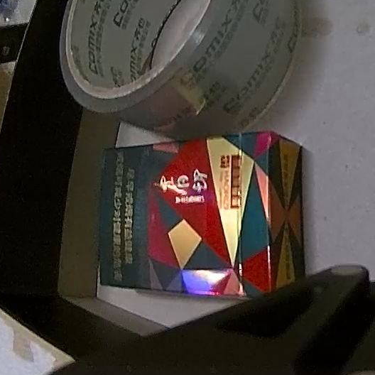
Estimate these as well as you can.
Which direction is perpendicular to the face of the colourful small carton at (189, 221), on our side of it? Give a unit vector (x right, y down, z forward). (-0.62, -0.14, -0.77)
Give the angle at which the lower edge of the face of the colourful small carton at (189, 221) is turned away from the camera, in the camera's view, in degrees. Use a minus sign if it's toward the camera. -6
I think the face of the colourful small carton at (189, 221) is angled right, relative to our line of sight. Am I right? no
